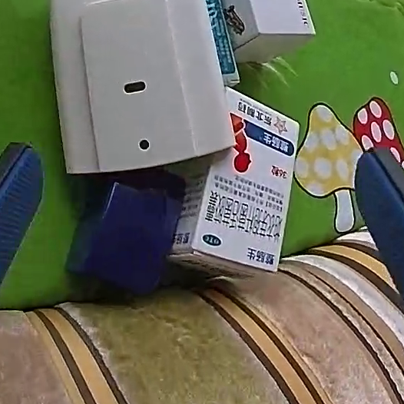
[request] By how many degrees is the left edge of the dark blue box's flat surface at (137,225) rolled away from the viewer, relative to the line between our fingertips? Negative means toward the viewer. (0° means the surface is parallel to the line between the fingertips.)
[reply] -28
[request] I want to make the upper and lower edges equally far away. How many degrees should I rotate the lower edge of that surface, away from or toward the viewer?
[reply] turn it 3 degrees away from the viewer
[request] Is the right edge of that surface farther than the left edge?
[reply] yes
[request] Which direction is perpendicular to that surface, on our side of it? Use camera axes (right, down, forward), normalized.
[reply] x=0.49, y=-0.11, z=-0.87
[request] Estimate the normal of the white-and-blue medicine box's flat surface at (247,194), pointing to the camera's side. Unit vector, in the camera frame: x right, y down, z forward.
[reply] x=0.56, y=-0.10, z=-0.83
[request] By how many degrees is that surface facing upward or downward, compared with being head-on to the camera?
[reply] 9 degrees upward
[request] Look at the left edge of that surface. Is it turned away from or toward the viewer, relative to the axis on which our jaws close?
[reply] toward the viewer
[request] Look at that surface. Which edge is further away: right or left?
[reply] the right edge
